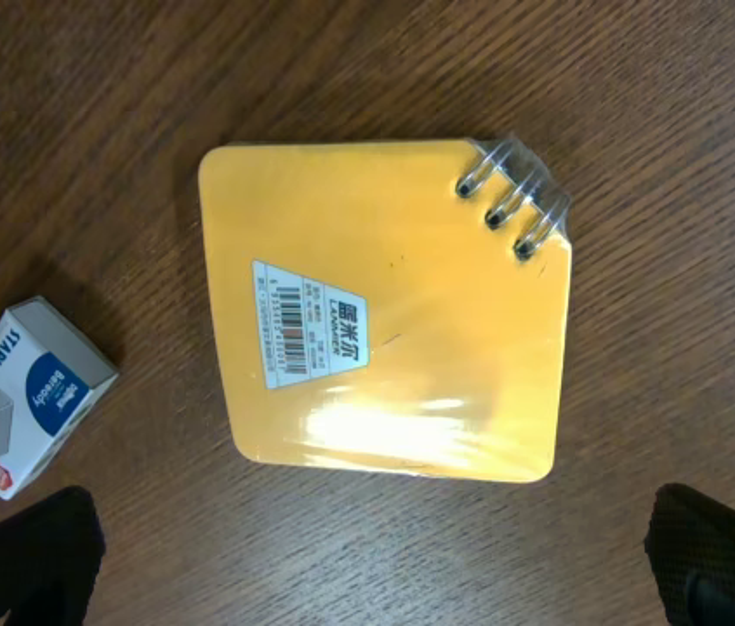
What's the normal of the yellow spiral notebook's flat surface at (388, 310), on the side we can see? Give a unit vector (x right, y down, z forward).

x=-0.19, y=0.33, z=-0.92

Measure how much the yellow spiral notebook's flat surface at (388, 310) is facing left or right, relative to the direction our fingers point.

Left by 10°.

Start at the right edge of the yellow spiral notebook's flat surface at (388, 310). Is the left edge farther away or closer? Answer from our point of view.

Farther away.

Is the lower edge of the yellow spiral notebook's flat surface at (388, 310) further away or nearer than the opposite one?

Further away.

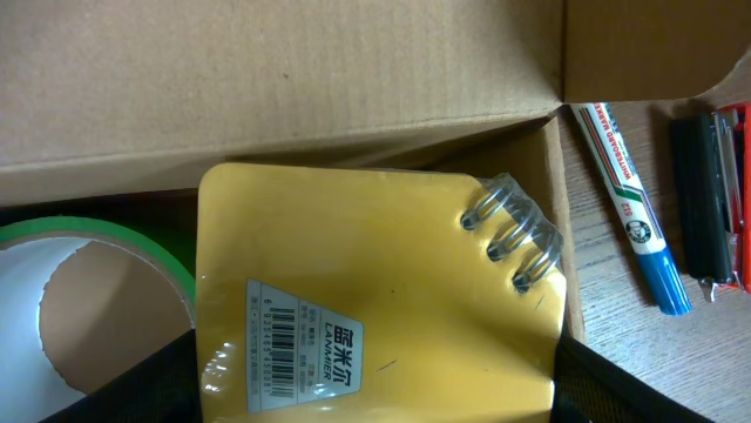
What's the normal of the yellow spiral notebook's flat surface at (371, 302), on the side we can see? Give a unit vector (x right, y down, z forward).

x=0.01, y=0.05, z=-1.00

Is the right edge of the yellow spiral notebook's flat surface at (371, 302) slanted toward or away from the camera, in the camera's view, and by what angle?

0°.

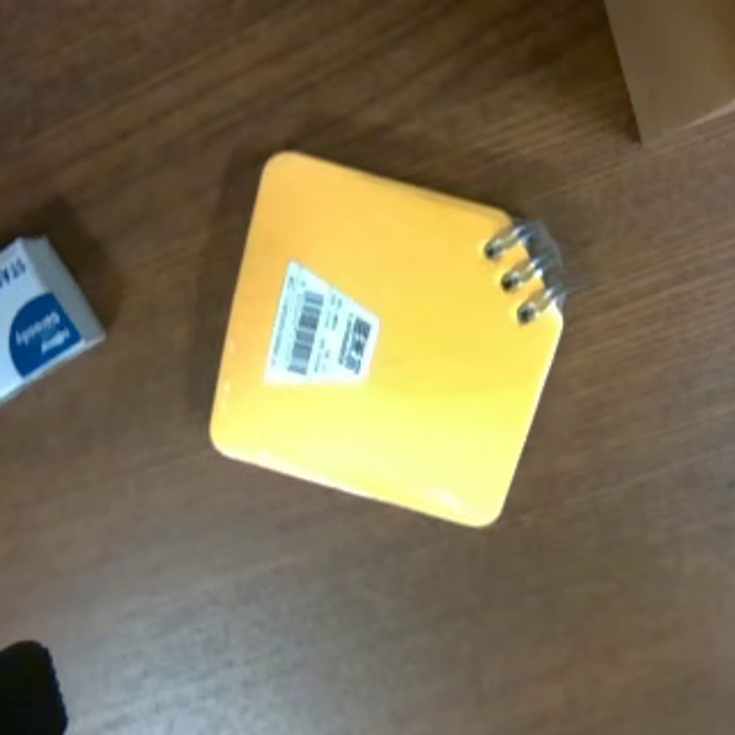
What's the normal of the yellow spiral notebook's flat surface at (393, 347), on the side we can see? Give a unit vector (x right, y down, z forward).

x=-0.15, y=0.20, z=-0.97

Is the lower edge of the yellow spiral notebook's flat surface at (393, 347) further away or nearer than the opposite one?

Further away.

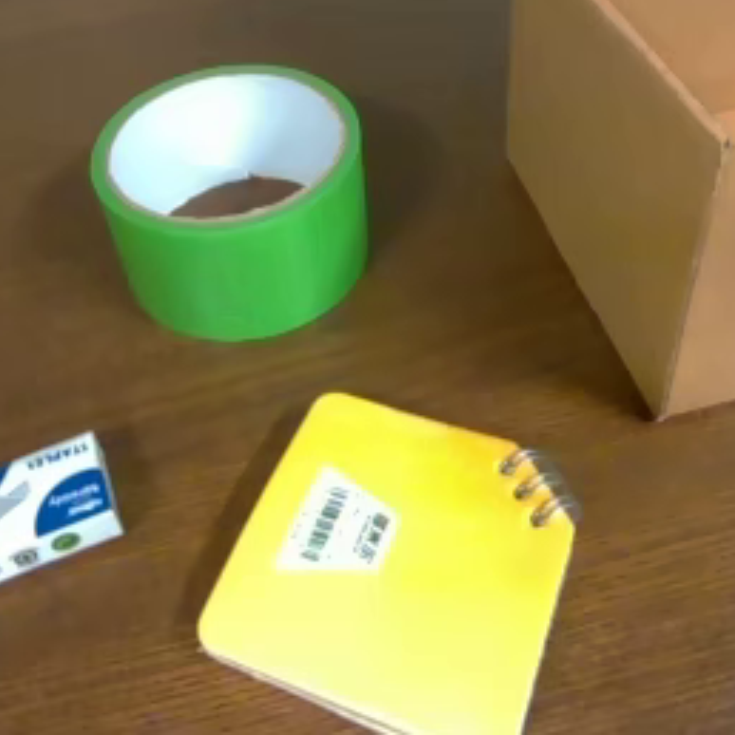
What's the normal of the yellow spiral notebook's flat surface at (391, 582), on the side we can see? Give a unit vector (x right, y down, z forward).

x=-0.09, y=-0.59, z=-0.80

